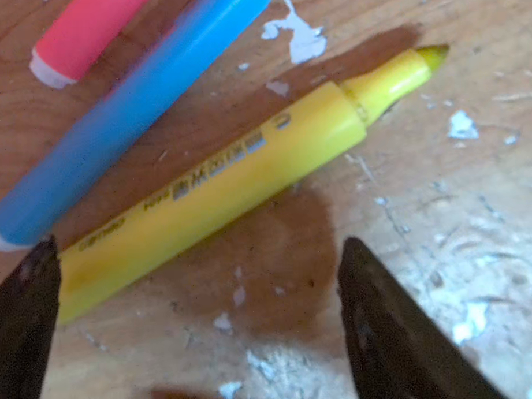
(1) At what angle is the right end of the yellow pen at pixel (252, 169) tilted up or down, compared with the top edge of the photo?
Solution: 32 degrees up
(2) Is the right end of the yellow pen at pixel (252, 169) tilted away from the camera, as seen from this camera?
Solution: No
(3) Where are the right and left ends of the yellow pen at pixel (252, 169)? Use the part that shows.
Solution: (448, 45) and (51, 297)
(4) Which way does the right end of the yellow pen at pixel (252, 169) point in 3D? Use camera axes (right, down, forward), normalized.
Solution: [0.86, -0.49, -0.16]
